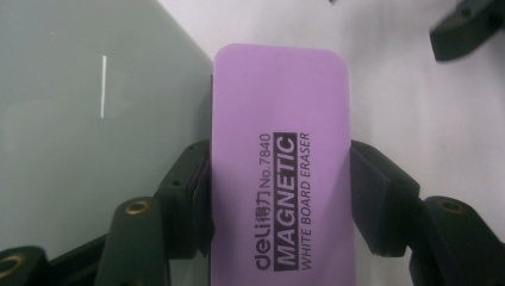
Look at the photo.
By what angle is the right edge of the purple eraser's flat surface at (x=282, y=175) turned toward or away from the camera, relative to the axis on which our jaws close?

6 deg away

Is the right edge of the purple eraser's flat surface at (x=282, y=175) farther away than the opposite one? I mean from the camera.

Yes

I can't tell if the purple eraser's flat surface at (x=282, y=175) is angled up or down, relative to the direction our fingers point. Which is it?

Up

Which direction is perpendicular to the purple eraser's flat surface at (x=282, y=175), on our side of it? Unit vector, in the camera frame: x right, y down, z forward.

x=0.10, y=-0.16, z=-0.98

